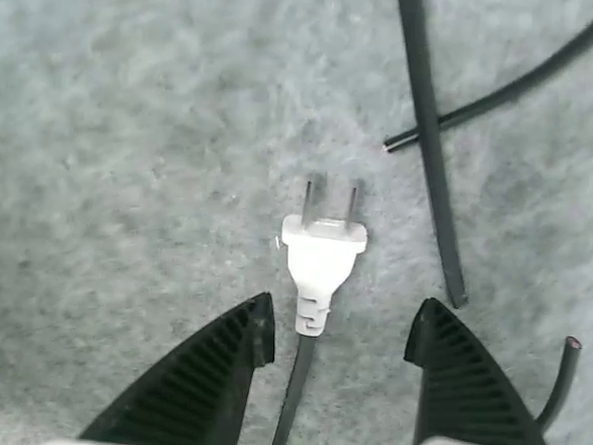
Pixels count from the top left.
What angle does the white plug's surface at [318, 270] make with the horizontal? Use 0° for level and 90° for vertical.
2 degrees
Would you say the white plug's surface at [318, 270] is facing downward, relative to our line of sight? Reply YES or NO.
YES
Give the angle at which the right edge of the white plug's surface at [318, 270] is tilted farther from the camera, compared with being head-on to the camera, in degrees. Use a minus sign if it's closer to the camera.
0
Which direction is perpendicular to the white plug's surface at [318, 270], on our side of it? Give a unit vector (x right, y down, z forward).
(-0.04, 0.44, -0.89)
